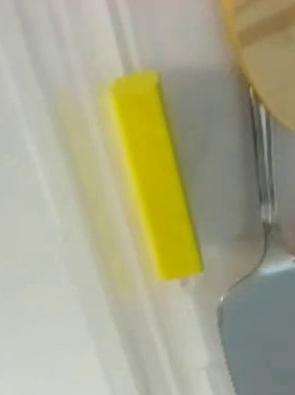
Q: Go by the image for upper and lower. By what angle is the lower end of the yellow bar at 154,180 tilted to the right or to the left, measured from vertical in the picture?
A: to the right by 15°
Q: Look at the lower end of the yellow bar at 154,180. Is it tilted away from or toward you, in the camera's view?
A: away from me
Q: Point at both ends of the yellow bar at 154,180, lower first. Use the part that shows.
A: 181,278 and 126,76
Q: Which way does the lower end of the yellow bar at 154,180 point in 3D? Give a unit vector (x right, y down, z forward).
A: [0.26, 0.92, 0.28]
